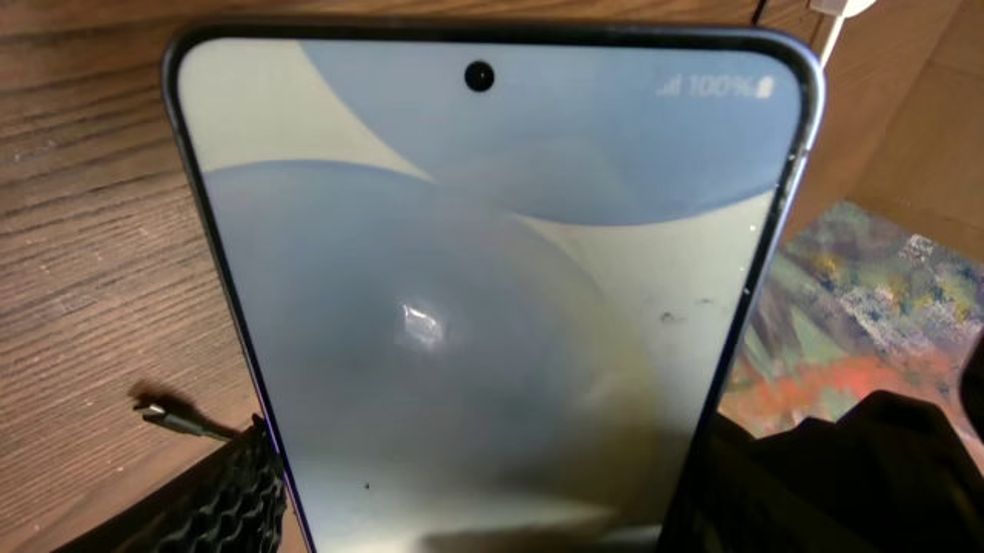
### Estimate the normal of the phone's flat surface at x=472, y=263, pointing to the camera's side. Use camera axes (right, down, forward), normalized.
(-0.01, 0.48, -0.88)

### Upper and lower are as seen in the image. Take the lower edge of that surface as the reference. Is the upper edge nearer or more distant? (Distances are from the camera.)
Nearer

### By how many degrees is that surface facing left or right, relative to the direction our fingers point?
0°

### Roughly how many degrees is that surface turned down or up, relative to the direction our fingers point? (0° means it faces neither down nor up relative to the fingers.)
Down by 2°

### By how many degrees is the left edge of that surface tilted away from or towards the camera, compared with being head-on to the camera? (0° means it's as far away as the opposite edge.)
Away by 3°

